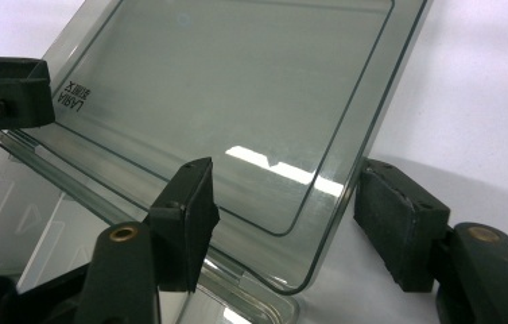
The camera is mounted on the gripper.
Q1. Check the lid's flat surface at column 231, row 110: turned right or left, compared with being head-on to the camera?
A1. left

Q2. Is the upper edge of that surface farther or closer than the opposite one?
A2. farther

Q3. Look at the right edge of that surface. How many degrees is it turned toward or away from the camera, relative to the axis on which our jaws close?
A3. toward the camera by 22 degrees

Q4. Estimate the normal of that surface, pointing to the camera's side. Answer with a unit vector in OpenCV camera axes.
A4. [-0.39, -0.27, -0.88]

